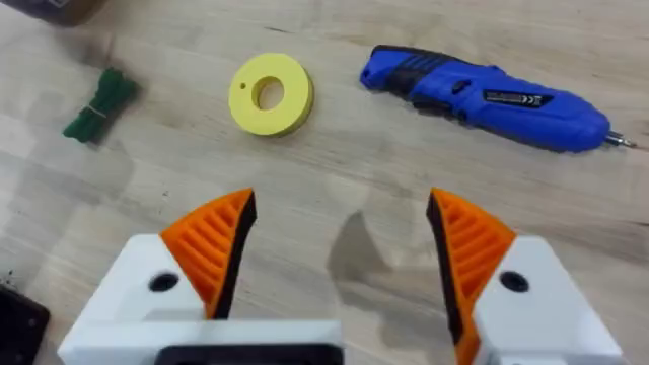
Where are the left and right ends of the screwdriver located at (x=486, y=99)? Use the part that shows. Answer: (x=366, y=57) and (x=633, y=150)
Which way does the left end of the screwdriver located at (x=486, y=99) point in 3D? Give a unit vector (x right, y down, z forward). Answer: [-0.85, -0.41, 0.32]
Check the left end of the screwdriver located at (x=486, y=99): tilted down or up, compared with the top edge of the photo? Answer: Up.
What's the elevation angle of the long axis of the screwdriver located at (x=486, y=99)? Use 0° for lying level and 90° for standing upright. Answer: 2°.
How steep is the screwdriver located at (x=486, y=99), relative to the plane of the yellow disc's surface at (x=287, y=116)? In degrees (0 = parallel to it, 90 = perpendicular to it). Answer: 2°.
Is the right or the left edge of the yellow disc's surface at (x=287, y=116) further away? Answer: The left edge.
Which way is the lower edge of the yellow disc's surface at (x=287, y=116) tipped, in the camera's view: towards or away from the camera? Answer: Towards the camera.
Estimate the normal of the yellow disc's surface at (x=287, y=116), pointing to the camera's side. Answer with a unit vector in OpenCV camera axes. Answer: [-0.26, -0.12, -0.96]
